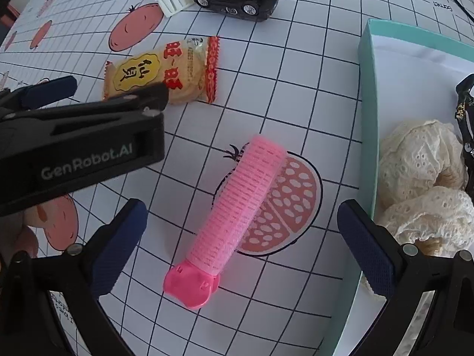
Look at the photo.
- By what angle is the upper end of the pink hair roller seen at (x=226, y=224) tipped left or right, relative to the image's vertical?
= Right by 29°.
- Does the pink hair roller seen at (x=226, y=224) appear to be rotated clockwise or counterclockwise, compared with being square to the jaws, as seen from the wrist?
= Clockwise.
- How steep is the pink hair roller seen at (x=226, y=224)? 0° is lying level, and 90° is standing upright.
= 2°.
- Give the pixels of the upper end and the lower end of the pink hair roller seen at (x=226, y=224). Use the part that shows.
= (x=271, y=141) and (x=179, y=303)
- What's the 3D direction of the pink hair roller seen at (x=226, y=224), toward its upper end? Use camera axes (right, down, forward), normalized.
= (0.48, -0.88, 0.02)
